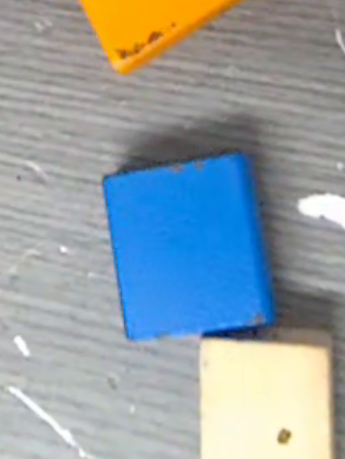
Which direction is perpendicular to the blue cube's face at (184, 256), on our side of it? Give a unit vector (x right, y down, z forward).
(-0.17, 0.12, -0.98)
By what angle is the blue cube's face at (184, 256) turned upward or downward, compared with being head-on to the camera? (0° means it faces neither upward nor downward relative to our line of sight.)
8° downward
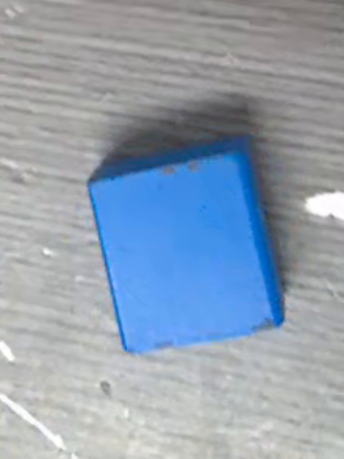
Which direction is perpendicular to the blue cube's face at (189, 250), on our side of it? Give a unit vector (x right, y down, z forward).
(-0.14, 0.26, -0.96)
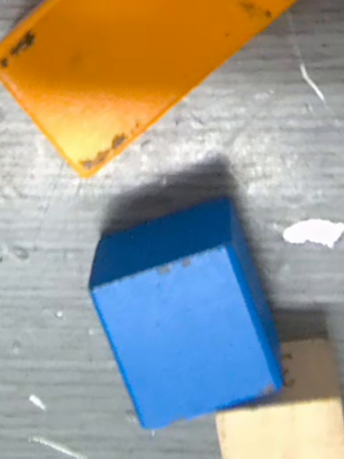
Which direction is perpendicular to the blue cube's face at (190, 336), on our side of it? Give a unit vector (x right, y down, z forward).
(-0.05, 0.56, -0.83)
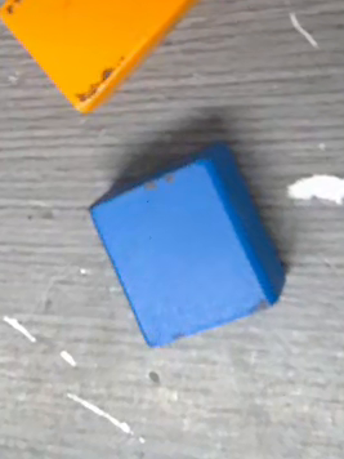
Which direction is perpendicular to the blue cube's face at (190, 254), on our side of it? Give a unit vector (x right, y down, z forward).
(-0.27, 0.28, -0.92)
